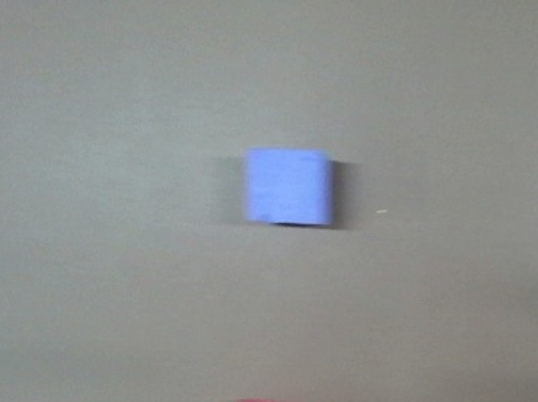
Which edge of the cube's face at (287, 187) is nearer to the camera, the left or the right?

right

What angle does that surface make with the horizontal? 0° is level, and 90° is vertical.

2°

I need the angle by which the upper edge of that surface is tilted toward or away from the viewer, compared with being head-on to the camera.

away by 4°

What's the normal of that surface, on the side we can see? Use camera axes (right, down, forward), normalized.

[-0.20, -0.05, -0.98]

